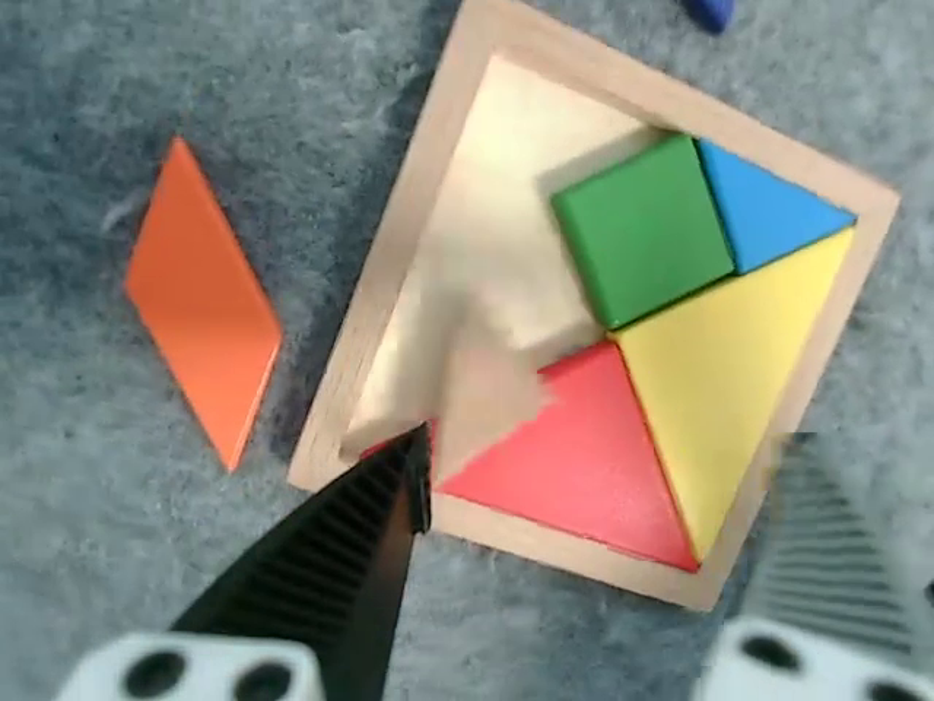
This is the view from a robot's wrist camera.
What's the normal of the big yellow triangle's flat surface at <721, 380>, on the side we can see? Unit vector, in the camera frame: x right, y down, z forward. (0.14, 0.13, -0.98)
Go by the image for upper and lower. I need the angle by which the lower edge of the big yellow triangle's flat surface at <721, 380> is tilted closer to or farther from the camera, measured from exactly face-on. Farther from the camera by 11 deg
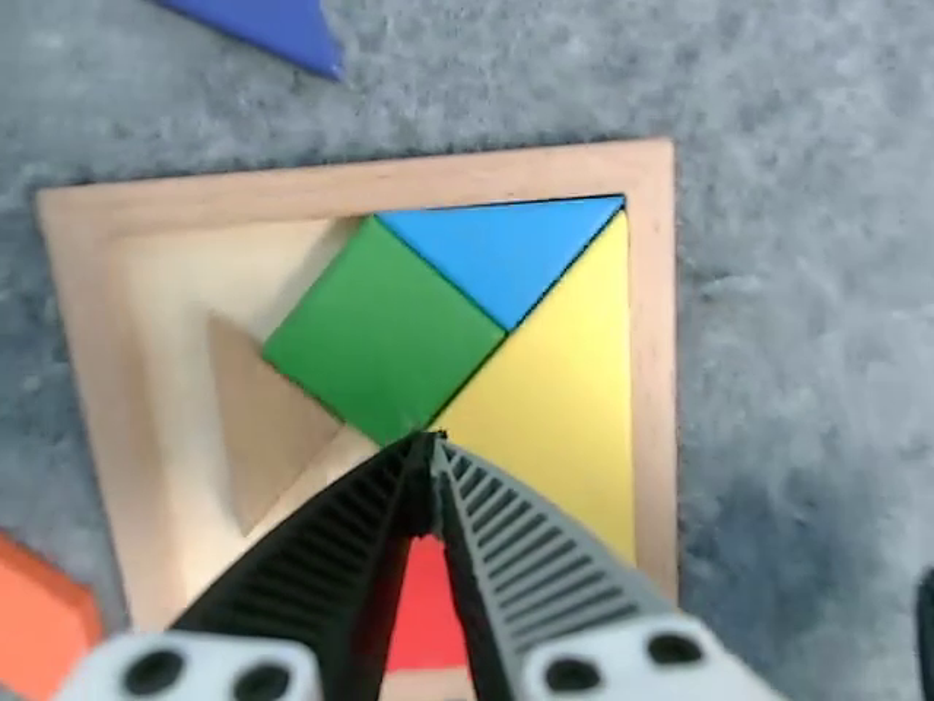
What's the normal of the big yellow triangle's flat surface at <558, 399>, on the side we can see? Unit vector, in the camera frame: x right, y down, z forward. (0.03, 0.21, -0.98)
